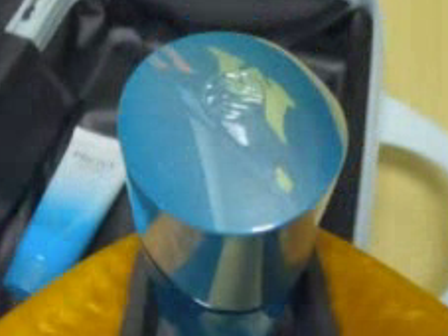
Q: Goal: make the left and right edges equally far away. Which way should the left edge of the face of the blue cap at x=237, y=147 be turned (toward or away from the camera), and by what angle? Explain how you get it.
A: Normal (right, down, forward): x=0.03, y=-0.23, z=-0.97
Result: Turn it away from the camera by 3°.
